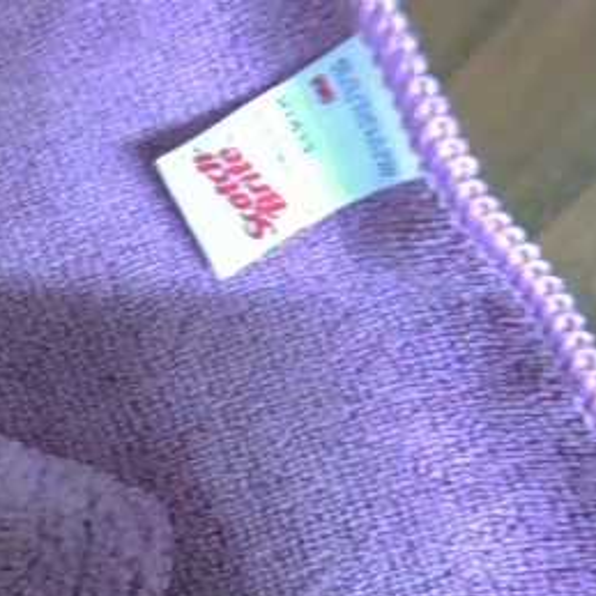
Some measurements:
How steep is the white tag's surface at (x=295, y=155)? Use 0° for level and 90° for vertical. 7 degrees
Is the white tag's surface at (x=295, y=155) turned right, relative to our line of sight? yes
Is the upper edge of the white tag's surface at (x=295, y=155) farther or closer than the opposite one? farther
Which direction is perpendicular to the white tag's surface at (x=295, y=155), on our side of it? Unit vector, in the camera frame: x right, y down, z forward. [0.32, -0.16, -0.93]
